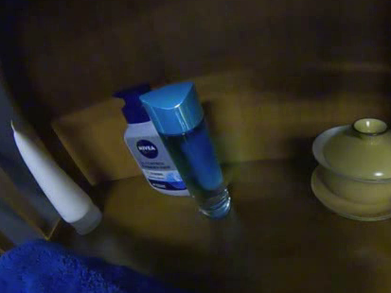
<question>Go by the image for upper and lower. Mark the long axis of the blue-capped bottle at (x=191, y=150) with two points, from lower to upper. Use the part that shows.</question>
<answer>(x=222, y=216) and (x=165, y=85)</answer>
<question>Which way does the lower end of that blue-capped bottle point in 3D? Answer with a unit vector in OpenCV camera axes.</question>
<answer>[0.29, 0.76, 0.58]</answer>
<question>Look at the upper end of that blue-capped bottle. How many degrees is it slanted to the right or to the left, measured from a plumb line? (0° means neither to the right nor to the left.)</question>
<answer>1 degree left</answer>
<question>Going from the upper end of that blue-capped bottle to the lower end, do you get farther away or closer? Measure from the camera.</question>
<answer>farther away</answer>
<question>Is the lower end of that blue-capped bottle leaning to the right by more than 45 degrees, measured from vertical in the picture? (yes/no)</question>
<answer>no</answer>
